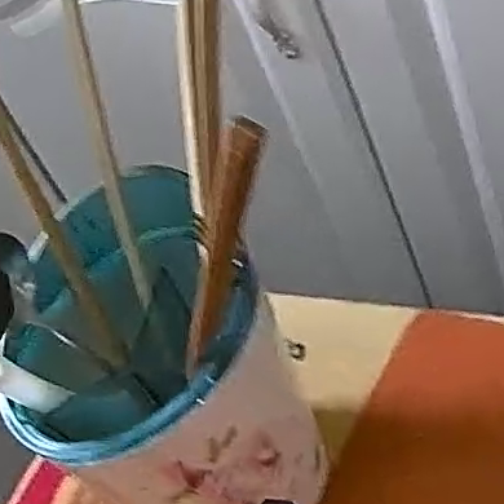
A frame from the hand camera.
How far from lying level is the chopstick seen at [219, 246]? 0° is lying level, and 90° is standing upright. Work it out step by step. Ends: lower [197, 375]; upper [246, 118]
Axis, upper to lower (right, down, forward): [-0.16, 0.68, 0.71]
Up: [-0.40, -0.70, -0.59]
Result: 57°
